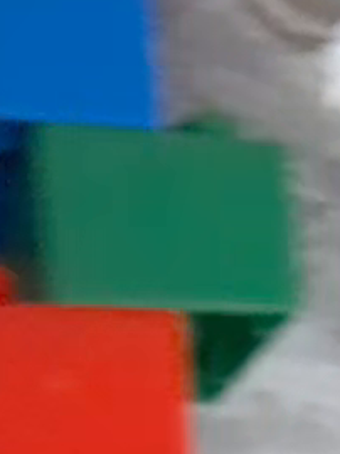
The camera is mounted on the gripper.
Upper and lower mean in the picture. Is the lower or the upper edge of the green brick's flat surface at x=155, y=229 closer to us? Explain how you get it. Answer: Normal (right, down, forward): [0.28, -0.44, -0.85]
Result: Lower
